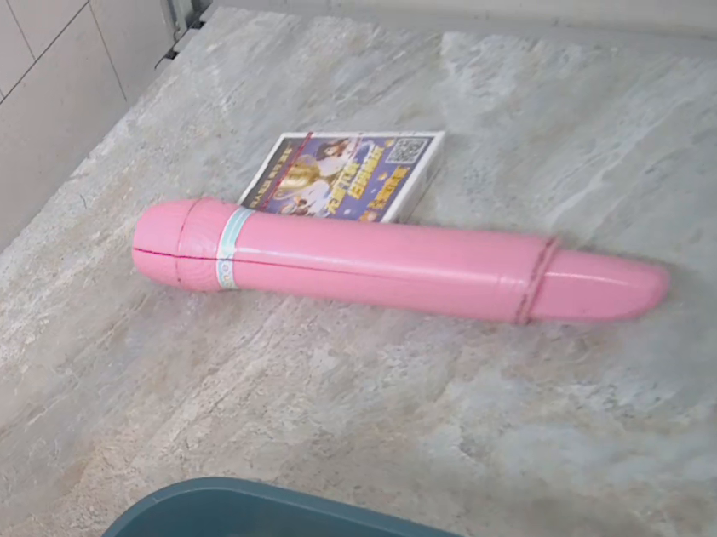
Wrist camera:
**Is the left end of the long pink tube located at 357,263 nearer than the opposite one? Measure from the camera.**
nope

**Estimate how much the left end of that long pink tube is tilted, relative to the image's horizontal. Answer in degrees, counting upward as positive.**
7

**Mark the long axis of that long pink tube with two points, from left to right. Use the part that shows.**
134,234 and 660,302

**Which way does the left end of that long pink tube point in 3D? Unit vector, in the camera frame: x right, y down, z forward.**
x=-0.94, y=-0.22, z=0.27

